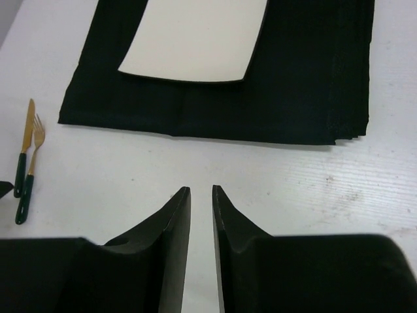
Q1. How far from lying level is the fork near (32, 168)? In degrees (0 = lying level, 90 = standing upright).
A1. 2°

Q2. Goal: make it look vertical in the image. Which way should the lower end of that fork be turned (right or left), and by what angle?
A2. Turn it 12° right

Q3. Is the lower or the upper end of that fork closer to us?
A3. Lower

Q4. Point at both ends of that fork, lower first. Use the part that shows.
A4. (20, 224) and (43, 116)

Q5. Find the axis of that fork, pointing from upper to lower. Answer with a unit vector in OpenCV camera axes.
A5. x=0.01, y=0.95, z=-0.32

